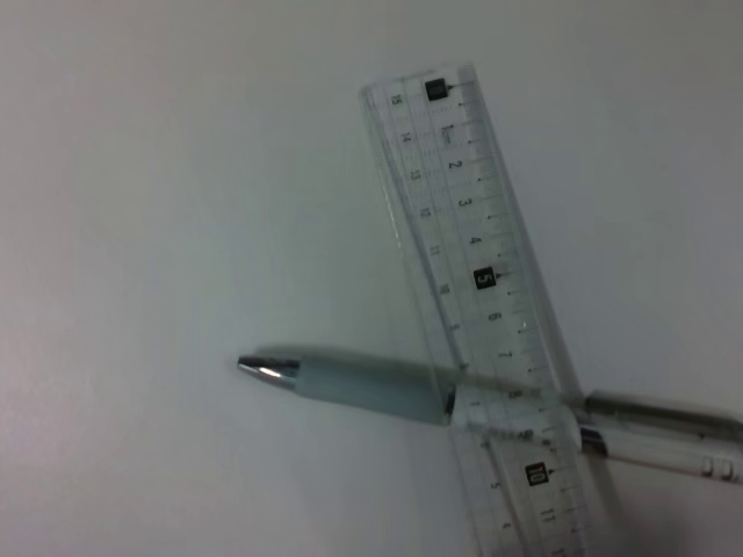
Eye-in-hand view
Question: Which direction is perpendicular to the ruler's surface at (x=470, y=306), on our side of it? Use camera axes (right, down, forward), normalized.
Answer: (-0.04, 0.05, -1.00)

